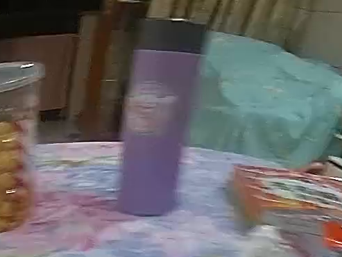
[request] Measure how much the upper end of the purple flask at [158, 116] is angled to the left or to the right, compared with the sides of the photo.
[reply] 12 deg right
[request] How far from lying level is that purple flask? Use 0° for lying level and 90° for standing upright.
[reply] 87 deg
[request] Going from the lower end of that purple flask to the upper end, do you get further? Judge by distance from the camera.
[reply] nope
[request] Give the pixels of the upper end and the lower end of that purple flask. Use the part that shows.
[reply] [183, 20] and [141, 215]
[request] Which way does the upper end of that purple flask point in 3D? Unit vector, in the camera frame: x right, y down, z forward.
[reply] [0.16, -0.97, -0.16]
